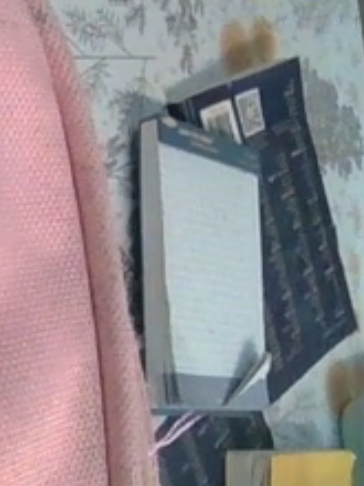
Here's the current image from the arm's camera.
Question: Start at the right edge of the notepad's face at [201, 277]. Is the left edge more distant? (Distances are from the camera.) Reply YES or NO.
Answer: NO

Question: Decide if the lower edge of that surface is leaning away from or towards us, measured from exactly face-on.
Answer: towards

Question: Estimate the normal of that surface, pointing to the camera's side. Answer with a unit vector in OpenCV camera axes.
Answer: [0.82, -0.14, -0.55]

